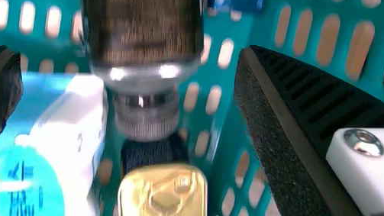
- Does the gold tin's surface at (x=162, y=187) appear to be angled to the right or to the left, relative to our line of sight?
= to the right
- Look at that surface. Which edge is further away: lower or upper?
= the lower edge
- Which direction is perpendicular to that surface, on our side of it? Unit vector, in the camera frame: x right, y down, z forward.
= (0.23, 0.45, -0.86)
